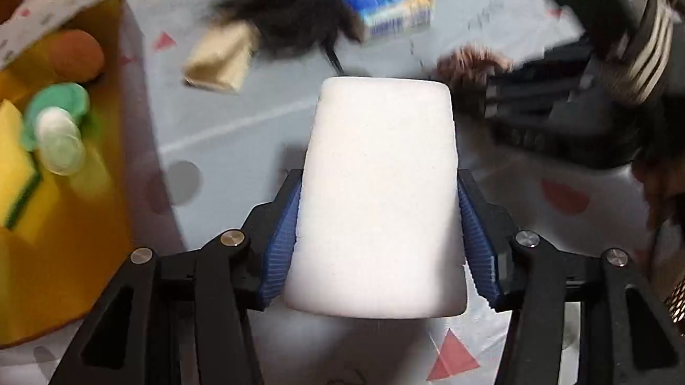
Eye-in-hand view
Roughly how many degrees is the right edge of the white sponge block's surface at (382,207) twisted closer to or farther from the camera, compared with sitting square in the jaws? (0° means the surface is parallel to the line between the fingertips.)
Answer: 1° farther
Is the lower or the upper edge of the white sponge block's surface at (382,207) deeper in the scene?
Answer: Upper
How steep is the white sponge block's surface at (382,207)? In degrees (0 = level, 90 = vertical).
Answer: 5°
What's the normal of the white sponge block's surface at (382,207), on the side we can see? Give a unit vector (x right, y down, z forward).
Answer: x=-0.07, y=-0.35, z=-0.93
